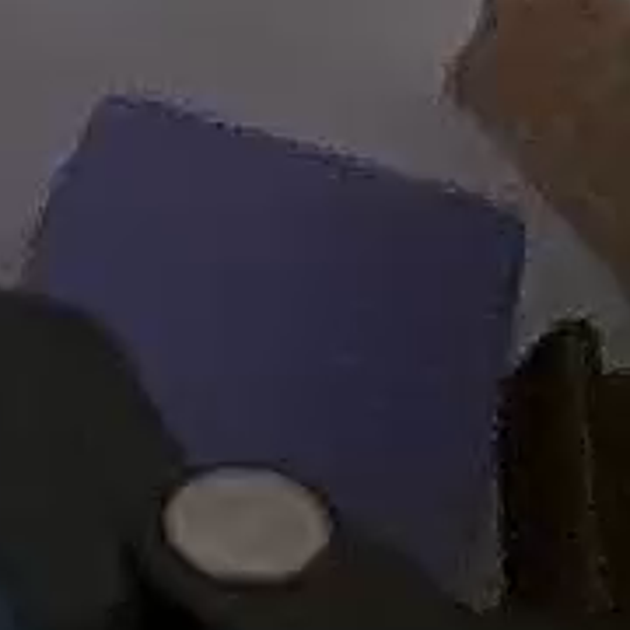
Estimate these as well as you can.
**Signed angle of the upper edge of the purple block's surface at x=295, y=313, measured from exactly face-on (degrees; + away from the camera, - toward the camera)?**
26

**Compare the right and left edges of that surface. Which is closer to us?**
The left edge.

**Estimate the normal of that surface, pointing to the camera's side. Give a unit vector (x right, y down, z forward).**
[0.31, -0.42, -0.85]

